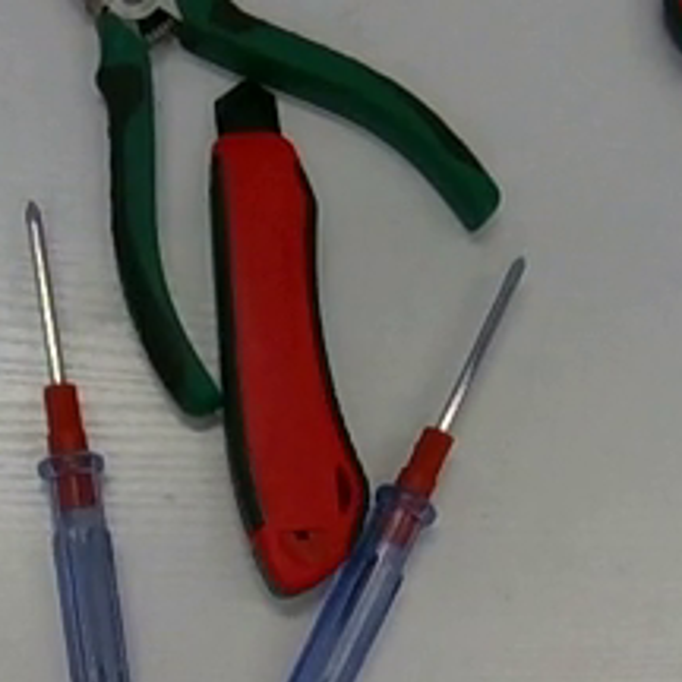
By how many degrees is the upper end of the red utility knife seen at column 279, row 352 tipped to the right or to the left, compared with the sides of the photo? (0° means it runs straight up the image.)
8 degrees to the left
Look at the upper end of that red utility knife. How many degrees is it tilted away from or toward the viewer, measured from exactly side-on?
20 degrees away from the viewer
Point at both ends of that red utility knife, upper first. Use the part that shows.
column 242, row 84 and column 311, row 591
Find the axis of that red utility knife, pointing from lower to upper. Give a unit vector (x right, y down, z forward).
[-0.15, -0.93, 0.32]
